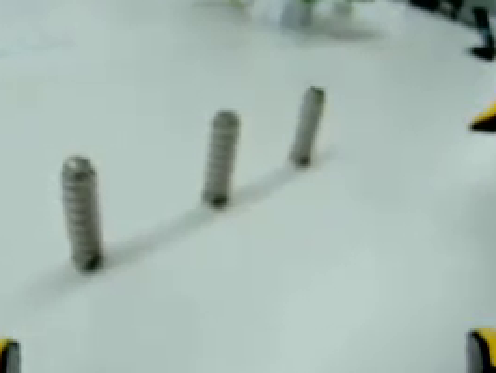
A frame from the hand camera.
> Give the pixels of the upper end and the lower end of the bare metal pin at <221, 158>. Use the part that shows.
<227, 110> and <215, 206>
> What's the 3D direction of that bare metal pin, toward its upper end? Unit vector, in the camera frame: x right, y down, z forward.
(0.15, -0.79, -0.59)
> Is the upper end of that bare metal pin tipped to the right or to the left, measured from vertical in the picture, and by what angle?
8° right
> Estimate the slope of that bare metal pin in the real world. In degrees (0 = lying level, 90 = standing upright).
89°
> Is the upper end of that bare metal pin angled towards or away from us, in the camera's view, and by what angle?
34° towards
